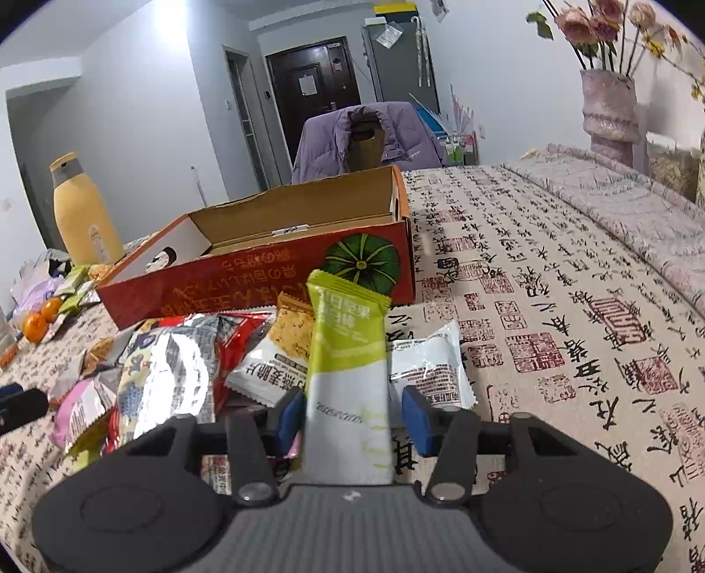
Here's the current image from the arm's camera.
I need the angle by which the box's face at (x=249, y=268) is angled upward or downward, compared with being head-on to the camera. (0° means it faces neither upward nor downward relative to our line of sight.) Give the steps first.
Normal (right, down, forward): x=-0.06, y=0.56, z=-0.83
Result: Downward by 33°.
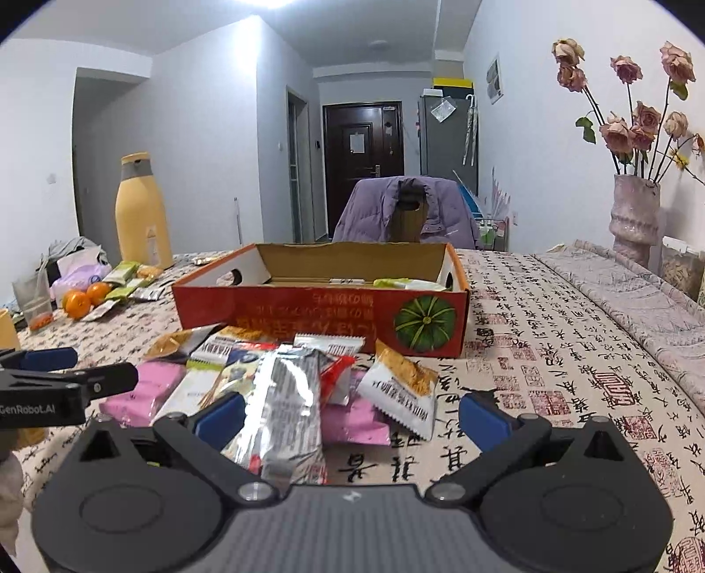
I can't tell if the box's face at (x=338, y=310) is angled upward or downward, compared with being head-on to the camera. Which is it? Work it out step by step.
Normal (right, down, forward): x=-0.19, y=0.37, z=-0.91
Result: Downward.
